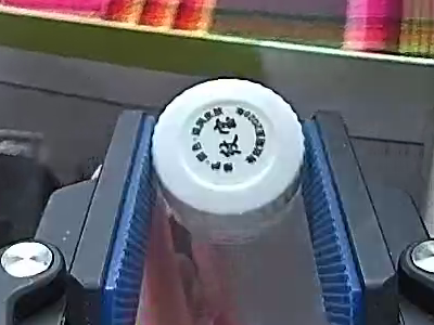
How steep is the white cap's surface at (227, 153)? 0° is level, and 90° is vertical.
9 degrees.
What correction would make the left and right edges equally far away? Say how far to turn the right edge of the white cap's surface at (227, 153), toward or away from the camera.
Turn it toward the camera by 1 degree.
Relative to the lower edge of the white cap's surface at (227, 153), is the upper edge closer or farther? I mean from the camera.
Farther.
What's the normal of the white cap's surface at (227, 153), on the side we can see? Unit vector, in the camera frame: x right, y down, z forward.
x=0.00, y=-0.41, z=-0.91
